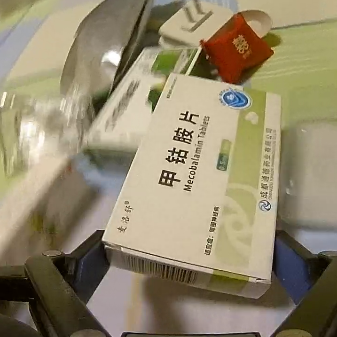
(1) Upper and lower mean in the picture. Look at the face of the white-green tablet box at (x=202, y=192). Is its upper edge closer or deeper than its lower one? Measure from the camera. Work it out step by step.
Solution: Normal (right, down, forward): [-0.02, -0.58, -0.81]
Result: Deeper.
